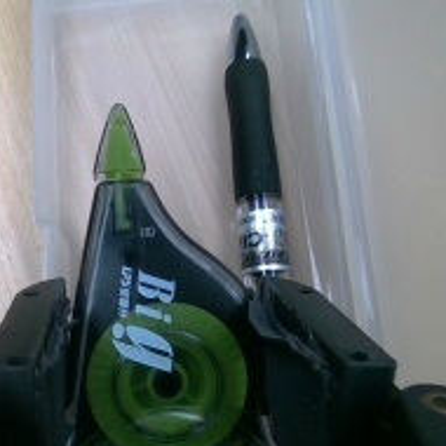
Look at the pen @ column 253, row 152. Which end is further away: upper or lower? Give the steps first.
Ends: upper column 240, row 14; lower column 265, row 277
Axis, lower to upper (right, down, forward): x=-0.08, y=-0.94, z=0.32
Result: Upper.
